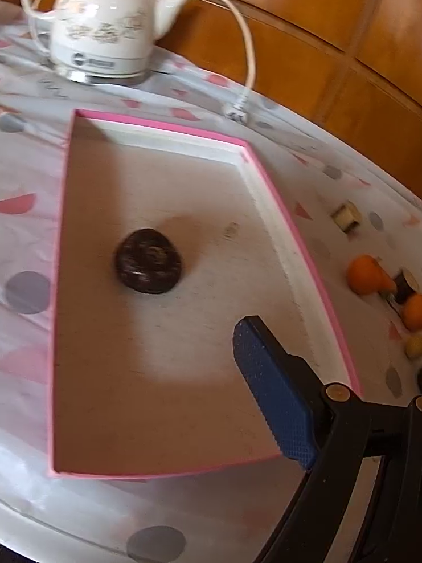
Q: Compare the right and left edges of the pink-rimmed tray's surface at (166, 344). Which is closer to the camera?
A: Left
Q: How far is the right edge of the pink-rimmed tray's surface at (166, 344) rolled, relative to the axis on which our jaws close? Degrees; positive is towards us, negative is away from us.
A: -10
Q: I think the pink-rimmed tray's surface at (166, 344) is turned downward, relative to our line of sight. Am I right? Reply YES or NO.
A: NO
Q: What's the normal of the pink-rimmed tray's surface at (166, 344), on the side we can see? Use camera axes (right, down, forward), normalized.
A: (0.41, -0.57, -0.71)
